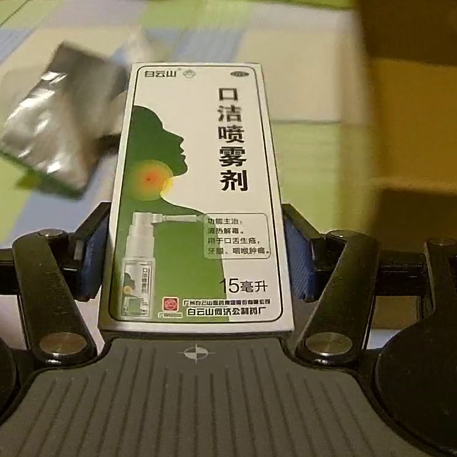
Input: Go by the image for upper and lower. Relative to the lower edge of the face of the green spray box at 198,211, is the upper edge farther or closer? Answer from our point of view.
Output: farther
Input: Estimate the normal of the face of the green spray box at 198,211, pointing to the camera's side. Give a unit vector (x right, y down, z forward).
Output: [0.04, -0.47, -0.88]
